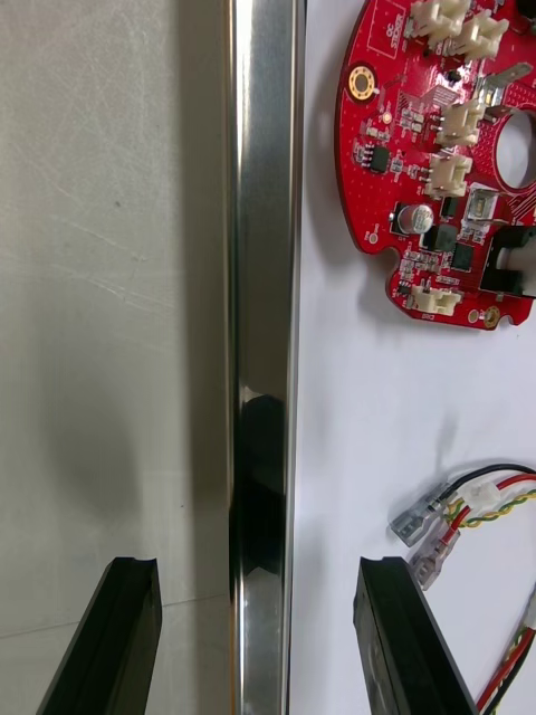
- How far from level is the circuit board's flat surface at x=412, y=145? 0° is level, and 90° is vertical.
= 2 deg
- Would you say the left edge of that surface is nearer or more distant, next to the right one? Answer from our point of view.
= nearer
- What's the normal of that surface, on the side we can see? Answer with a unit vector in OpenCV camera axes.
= (0.32, 0.25, -0.92)
